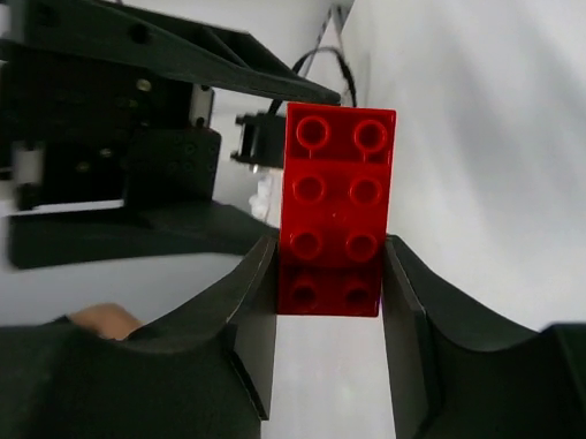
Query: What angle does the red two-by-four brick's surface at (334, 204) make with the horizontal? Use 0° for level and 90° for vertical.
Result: 74°
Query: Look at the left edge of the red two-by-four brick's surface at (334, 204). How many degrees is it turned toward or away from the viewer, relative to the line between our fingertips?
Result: 3° toward
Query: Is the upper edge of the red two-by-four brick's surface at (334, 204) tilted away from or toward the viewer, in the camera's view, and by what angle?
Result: 10° toward
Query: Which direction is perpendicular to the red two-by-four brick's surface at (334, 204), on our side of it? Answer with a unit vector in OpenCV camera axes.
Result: [-0.03, 0.21, -0.98]
